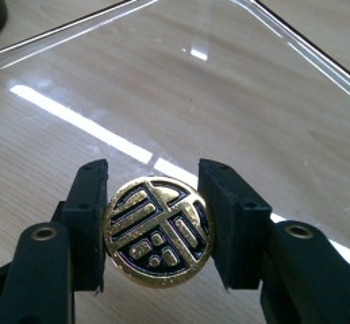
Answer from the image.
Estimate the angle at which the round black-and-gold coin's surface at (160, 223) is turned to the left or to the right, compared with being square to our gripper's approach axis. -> 2° to the left.
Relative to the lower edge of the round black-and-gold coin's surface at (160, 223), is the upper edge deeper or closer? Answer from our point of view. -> Deeper.
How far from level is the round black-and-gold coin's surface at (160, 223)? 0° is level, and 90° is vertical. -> 2°.
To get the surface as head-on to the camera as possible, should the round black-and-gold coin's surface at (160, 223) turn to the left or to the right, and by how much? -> Turn it 5° to the left.
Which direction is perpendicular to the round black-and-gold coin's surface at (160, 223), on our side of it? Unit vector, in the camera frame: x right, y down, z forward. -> [0.13, -0.46, -0.88]
